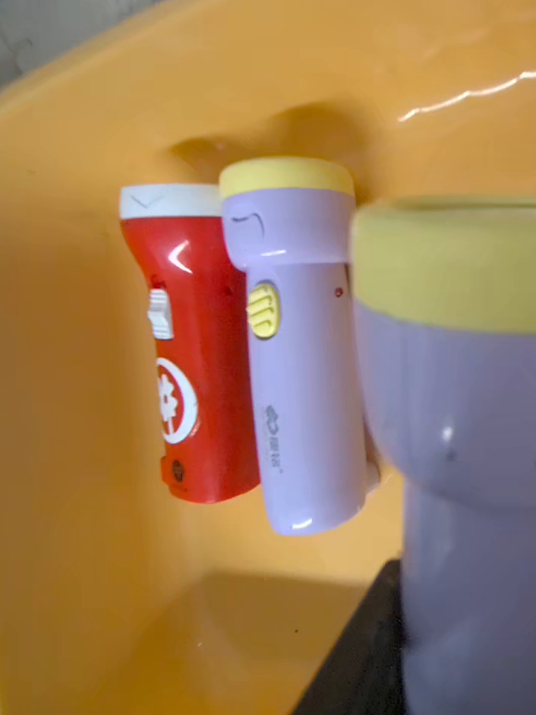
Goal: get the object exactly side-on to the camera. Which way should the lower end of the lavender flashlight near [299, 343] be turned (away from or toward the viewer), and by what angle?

Turn it toward the viewer by 6°.

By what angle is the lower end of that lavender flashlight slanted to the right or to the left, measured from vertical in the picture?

To the right by 7°.

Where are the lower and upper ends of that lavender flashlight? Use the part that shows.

[321, 531] and [277, 157]

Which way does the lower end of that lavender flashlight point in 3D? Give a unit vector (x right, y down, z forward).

(0.13, 0.99, 0.10)

